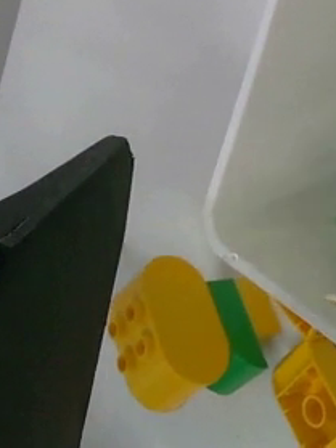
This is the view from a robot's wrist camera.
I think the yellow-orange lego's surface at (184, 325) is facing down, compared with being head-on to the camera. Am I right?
Nope.

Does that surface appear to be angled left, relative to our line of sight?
Nope.

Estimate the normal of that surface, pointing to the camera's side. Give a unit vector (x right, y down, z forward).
[0.52, -0.51, -0.68]

